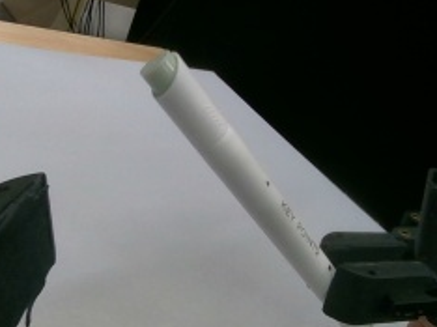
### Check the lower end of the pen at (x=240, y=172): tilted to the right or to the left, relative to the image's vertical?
right

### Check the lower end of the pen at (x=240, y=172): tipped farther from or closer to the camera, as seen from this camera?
farther

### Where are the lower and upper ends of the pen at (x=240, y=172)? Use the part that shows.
(x=334, y=293) and (x=152, y=59)

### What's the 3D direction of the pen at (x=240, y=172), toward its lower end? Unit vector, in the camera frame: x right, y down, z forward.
x=0.55, y=0.68, z=0.49

